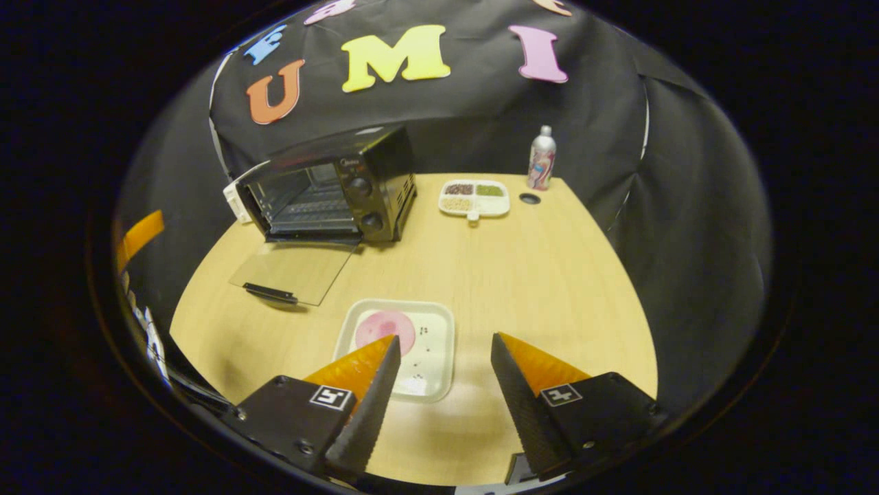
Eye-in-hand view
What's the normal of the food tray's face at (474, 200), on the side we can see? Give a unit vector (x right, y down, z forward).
x=-0.09, y=-0.71, z=-0.70
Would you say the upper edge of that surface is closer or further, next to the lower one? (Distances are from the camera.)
Further
